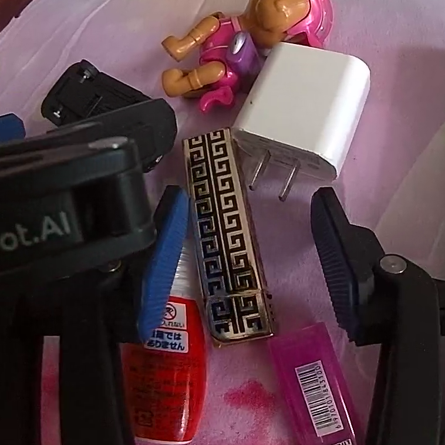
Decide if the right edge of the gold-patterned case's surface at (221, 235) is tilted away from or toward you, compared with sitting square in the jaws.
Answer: toward me
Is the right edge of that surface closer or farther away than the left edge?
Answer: closer
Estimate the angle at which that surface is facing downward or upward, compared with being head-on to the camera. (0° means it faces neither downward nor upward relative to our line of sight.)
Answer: upward by 15°
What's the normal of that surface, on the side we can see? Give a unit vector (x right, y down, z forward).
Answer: (-0.26, -0.28, -0.93)
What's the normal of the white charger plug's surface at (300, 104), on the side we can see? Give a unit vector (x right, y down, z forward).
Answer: (-0.29, -0.19, -0.94)
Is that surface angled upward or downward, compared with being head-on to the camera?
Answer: upward
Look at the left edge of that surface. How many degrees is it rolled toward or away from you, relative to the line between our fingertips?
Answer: away from me by 14°
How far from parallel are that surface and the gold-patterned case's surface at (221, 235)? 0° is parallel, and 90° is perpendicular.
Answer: 5°
